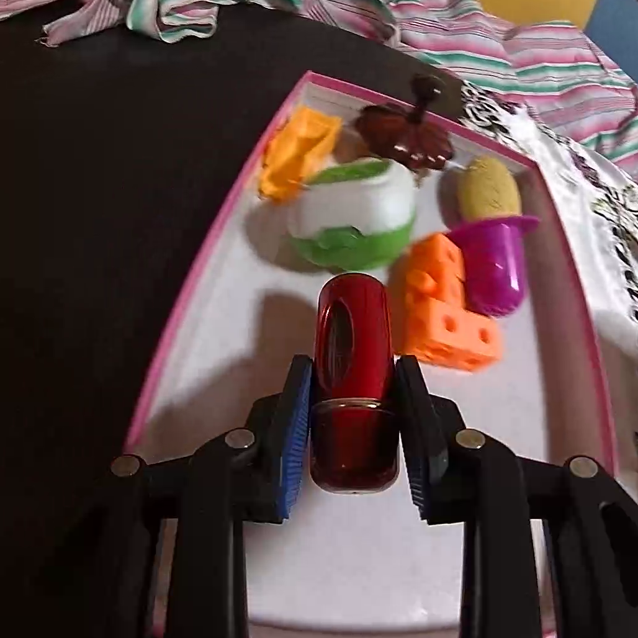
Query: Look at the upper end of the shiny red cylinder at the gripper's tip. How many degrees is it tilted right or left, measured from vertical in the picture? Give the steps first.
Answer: Ends: upper x=351, y=273; lower x=354, y=493
Result: left by 1 degree
